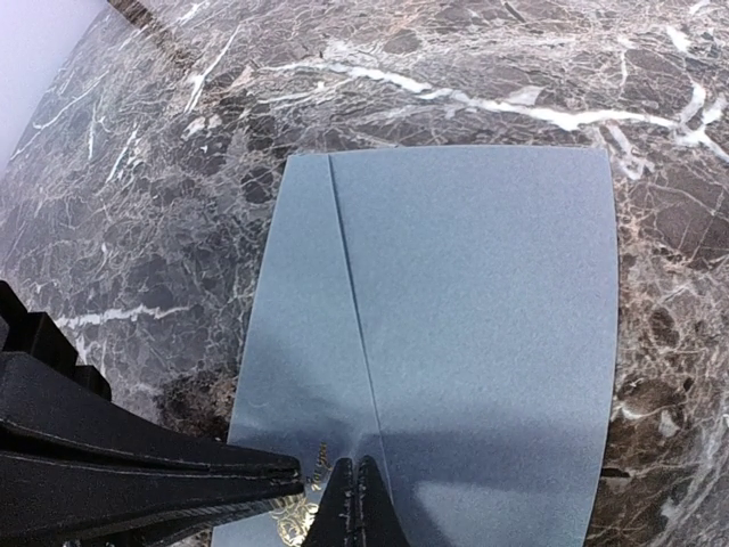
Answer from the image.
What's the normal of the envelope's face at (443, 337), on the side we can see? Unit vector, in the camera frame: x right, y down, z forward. [-0.37, -0.31, -0.87]
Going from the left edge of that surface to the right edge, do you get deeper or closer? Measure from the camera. Closer
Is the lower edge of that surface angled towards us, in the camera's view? Yes
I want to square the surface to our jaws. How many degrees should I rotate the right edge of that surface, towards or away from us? Turn it 23° away from us
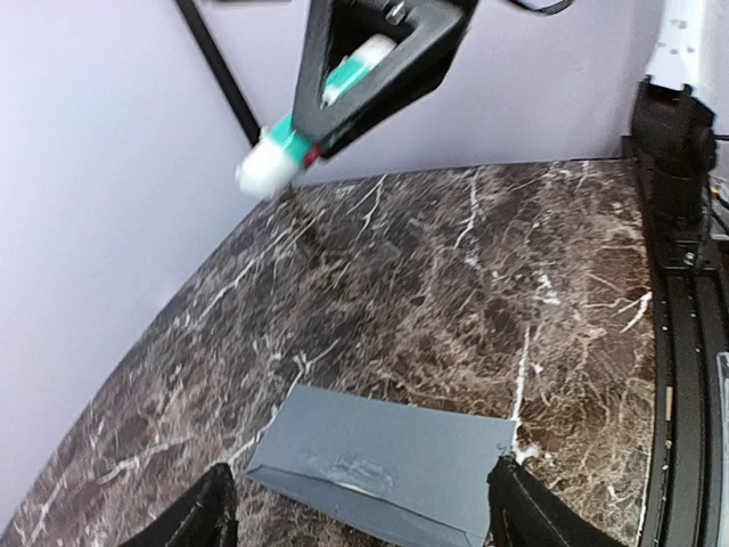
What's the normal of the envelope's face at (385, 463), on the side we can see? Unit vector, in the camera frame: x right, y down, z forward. [-0.35, -0.73, -0.59]
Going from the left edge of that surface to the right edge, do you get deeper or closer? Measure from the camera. Closer
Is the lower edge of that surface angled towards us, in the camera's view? Yes
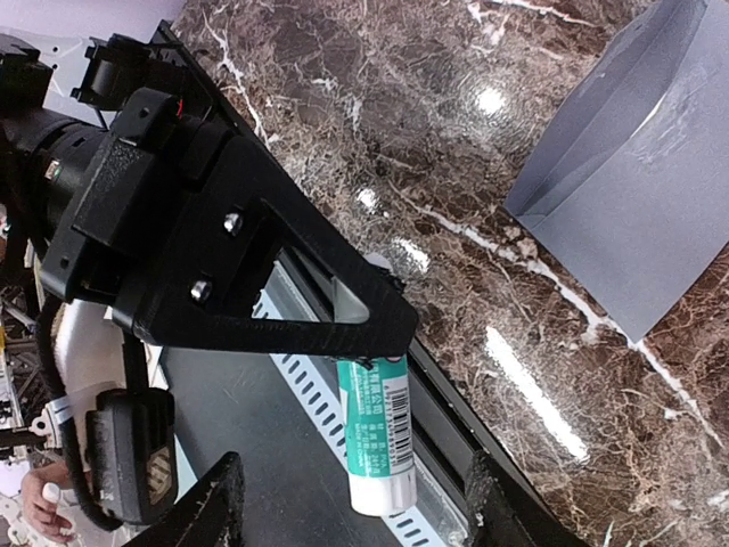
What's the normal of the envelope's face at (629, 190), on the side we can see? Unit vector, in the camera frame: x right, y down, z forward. [-0.54, 0.02, -0.84]
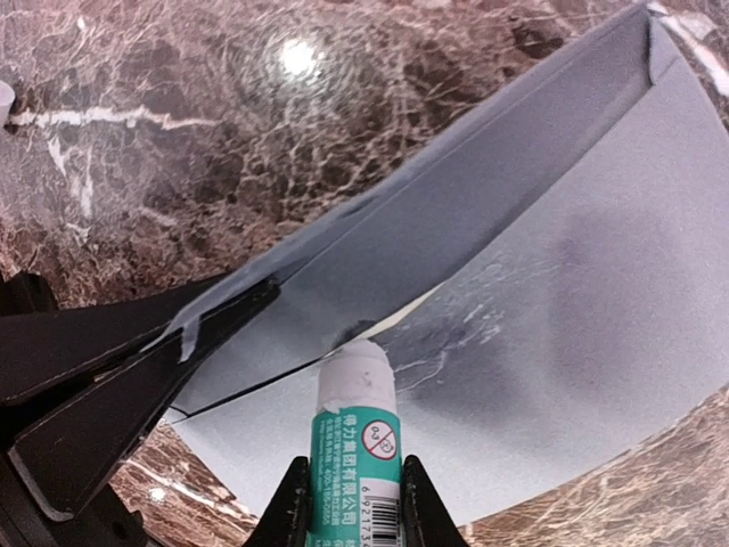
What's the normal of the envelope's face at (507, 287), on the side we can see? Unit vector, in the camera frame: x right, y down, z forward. [-0.21, 0.28, -0.94]
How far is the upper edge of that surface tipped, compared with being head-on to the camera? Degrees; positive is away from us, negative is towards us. -18
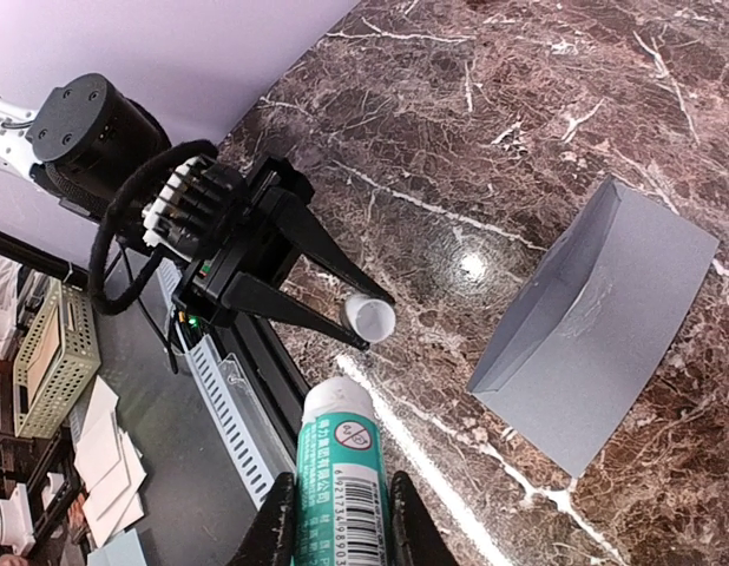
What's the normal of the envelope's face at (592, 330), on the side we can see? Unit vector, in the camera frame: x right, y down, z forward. [-0.47, -0.31, -0.82]
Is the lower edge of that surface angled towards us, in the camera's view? Yes
